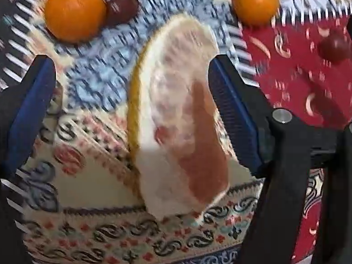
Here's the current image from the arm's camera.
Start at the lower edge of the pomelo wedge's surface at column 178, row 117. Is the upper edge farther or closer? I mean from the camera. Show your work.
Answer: Normal (right, down, forward): x=0.49, y=-0.13, z=-0.86
Result: Farther
